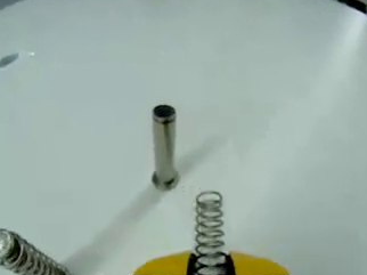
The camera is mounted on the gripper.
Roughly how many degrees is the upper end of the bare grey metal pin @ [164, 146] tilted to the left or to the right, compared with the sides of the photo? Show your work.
Ends: upper [163, 104]; lower [166, 188]
Result: 2° left
